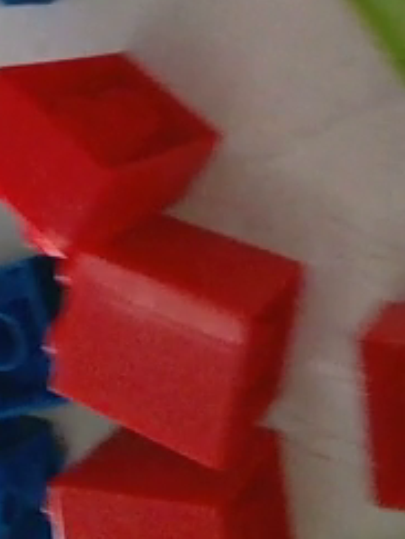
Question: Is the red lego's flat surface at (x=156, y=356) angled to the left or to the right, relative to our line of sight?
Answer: Left

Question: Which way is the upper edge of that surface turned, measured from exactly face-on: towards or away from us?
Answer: Towards

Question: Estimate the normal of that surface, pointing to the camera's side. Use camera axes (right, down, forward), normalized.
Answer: (-0.41, 0.28, -0.87)

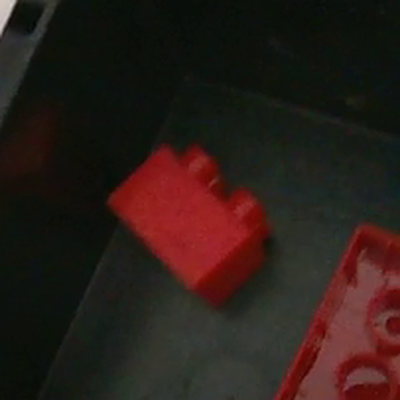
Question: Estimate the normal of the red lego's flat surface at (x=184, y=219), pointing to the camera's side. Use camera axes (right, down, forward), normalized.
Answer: (-0.16, -0.26, -0.95)

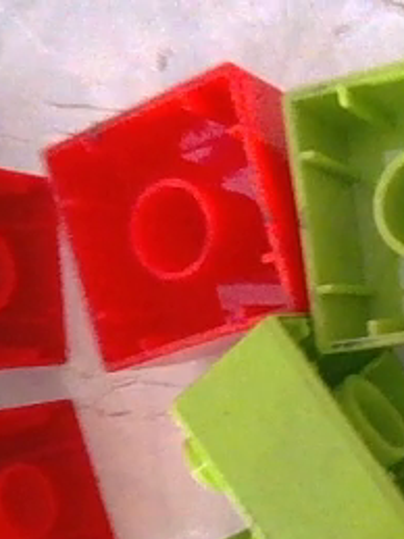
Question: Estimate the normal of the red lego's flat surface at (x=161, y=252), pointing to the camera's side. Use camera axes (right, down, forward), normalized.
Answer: (-0.42, -0.07, -0.90)

